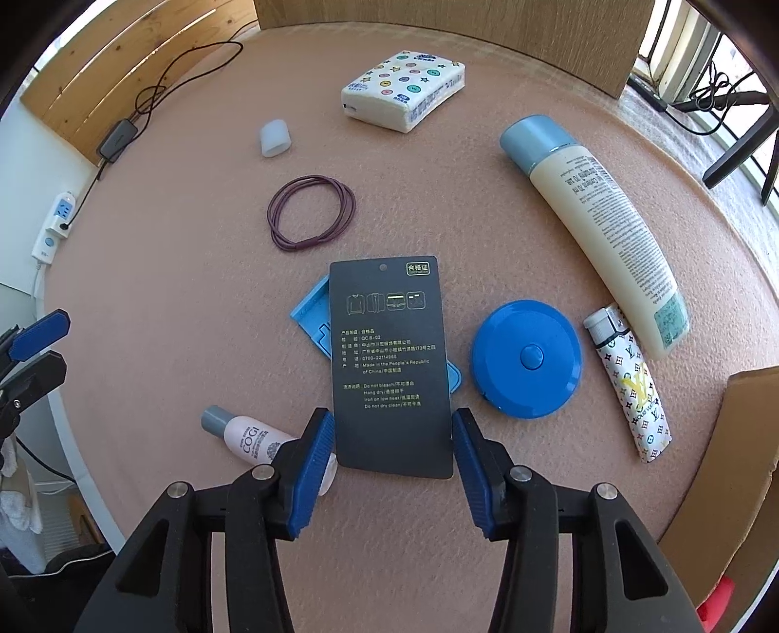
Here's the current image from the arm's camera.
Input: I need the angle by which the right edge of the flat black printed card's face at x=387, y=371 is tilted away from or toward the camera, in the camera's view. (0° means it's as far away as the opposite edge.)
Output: 8° toward
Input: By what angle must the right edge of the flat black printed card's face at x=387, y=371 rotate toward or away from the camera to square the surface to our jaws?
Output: turn it 7° away from the camera
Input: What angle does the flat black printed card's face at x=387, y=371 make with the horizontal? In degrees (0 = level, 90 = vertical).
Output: 3°
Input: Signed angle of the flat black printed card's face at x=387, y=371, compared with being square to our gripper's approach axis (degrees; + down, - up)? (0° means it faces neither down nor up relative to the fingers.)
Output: -23
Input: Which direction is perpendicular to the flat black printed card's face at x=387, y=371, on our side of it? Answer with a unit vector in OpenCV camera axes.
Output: x=-0.12, y=-0.21, z=-0.97
